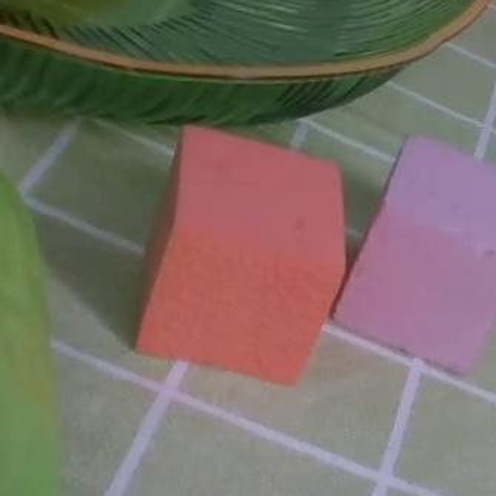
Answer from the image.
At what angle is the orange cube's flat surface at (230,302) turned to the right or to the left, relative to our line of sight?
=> to the left by 5°
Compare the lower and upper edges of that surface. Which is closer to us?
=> the upper edge
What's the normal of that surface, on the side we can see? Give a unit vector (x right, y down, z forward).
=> [-0.06, 0.60, -0.79]
